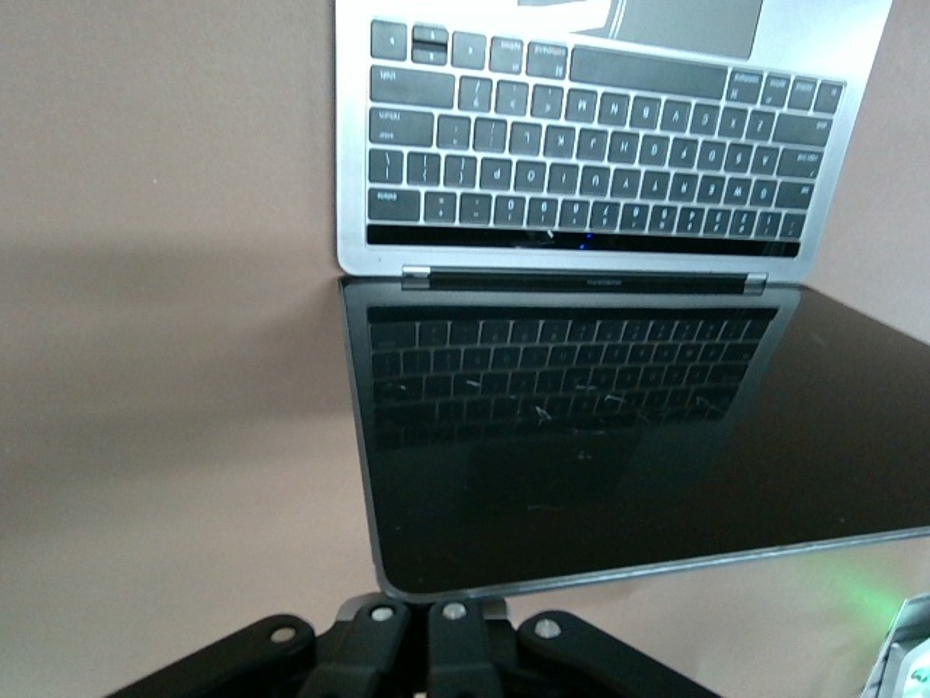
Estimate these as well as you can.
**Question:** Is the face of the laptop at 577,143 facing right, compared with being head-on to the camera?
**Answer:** Yes.

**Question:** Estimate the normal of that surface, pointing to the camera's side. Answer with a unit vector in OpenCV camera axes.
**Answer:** (0.25, 0.36, -0.90)

